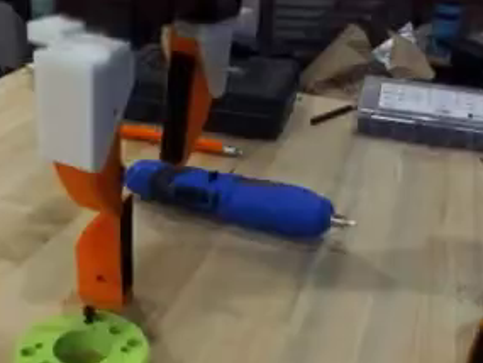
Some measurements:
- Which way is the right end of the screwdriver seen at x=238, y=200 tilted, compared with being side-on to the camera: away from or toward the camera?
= toward
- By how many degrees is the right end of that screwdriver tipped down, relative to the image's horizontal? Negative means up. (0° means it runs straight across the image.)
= 13
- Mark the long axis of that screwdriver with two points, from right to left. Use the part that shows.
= x=353, y=227 and x=125, y=174
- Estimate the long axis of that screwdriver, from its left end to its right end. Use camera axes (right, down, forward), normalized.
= x=0.93, y=0.21, z=-0.31
